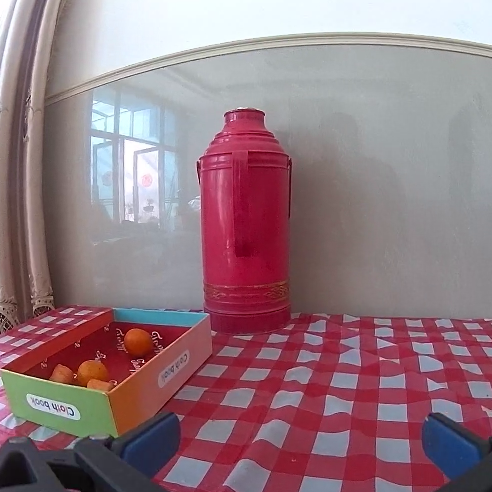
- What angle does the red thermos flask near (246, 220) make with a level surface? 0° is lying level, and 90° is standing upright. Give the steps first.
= Ends: lower (250, 333); upper (245, 108)
Axis, upper to lower (right, down, forward): [0.04, 0.99, 0.11]
Up: [-0.03, -0.99, -0.11]
Result: 90°
